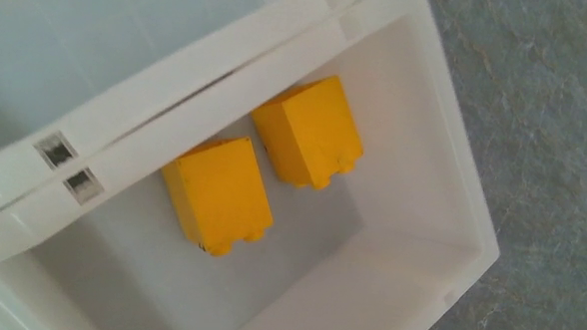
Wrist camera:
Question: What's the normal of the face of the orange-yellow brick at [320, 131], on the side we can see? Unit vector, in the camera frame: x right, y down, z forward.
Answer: [0.49, 0.04, -0.87]

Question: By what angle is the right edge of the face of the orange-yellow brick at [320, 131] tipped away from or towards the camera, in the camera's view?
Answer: 33° away from the camera

